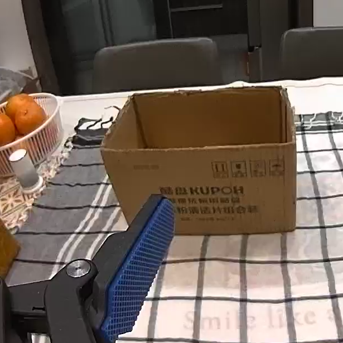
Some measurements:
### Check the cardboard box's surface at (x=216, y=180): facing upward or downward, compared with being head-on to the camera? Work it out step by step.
Normal (right, down, forward): x=-0.19, y=0.65, z=-0.73
Result: down

